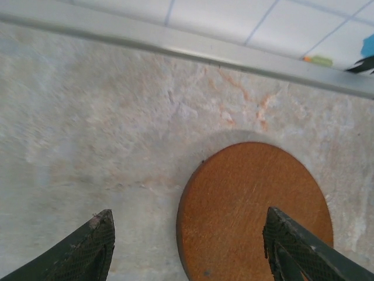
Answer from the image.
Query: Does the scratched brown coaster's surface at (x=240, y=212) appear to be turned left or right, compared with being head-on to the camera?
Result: Right.
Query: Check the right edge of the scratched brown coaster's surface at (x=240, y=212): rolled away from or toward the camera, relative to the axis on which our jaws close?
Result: Away.
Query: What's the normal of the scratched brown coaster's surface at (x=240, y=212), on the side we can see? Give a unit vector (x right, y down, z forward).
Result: [0.31, -0.28, -0.91]
